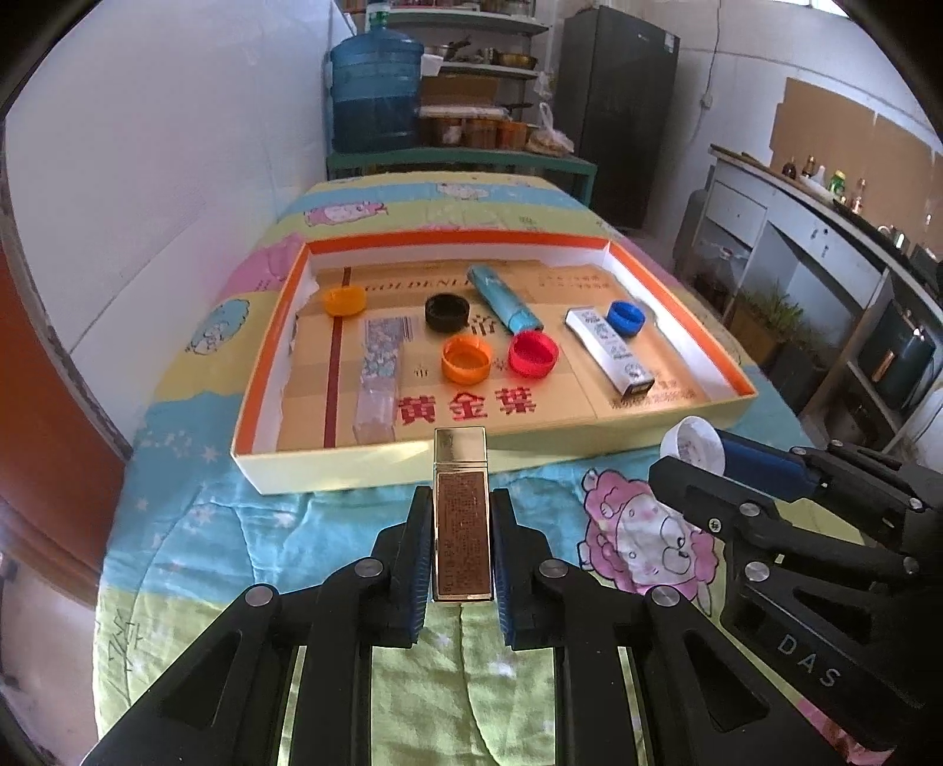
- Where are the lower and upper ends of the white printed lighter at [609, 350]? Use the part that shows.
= [642, 396] and [573, 306]
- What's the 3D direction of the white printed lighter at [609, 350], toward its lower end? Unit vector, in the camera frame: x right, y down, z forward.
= [0.32, 0.72, -0.62]
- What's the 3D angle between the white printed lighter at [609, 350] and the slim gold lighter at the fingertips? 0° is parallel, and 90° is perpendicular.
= 16°
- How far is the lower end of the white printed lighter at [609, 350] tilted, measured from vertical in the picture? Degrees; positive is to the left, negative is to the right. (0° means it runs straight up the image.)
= -38
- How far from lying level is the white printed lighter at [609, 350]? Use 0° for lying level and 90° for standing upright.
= 3°
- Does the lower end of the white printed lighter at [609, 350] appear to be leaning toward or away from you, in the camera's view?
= toward
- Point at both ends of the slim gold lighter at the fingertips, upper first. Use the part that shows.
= [455, 427] and [467, 601]
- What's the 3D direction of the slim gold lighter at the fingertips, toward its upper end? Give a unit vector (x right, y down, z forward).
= [-0.08, -0.82, 0.56]
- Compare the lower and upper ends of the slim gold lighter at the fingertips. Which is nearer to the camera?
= lower
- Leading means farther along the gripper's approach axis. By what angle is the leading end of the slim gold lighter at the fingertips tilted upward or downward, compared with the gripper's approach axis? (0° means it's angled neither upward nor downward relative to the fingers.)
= 44° up
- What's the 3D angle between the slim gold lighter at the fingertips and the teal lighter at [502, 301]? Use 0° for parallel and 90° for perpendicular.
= 22°
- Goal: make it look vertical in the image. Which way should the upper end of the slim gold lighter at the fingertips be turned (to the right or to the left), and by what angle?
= turn it 4° right
